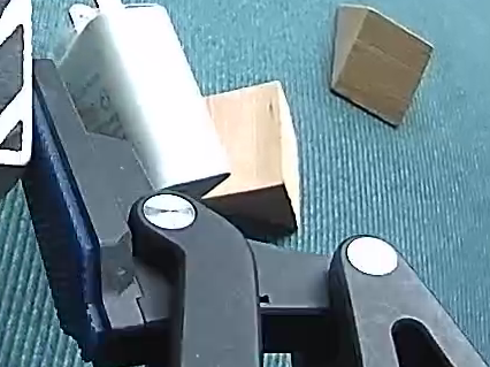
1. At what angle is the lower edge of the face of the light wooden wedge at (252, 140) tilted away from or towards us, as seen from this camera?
towards by 28 degrees
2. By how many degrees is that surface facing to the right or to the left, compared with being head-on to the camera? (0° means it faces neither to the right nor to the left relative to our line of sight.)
left by 11 degrees
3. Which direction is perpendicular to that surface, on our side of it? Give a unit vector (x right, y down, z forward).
[-0.16, -0.42, -0.89]
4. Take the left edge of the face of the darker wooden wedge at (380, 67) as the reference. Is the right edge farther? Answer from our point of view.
yes
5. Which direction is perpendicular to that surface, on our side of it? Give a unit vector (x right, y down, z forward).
[0.27, 0.26, -0.93]
